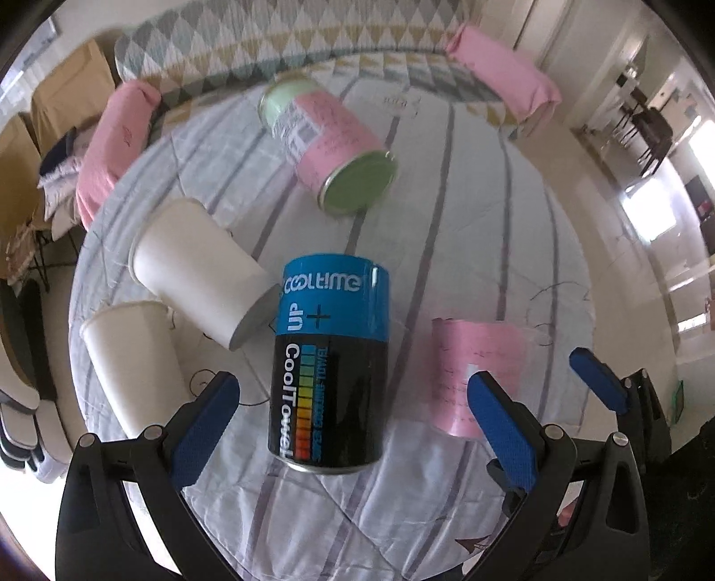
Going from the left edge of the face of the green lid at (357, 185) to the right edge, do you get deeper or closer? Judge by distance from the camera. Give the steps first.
Normal (right, down, forward): x=0.54, y=0.80, z=-0.27
Result: deeper

